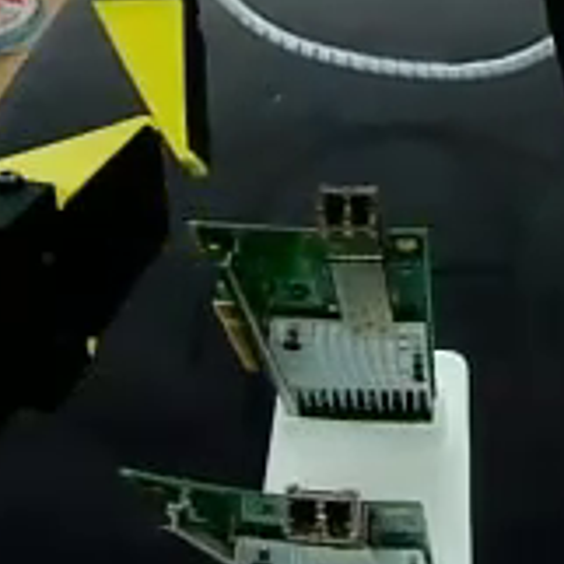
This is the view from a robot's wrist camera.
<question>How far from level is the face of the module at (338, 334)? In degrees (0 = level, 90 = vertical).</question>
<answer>85 degrees.</answer>
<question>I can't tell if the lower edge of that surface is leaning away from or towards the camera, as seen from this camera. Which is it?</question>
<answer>Away.</answer>
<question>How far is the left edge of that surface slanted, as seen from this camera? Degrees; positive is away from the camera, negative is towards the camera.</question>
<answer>8</answer>
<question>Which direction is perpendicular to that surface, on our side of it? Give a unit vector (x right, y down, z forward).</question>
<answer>(-0.14, 0.80, -0.59)</answer>
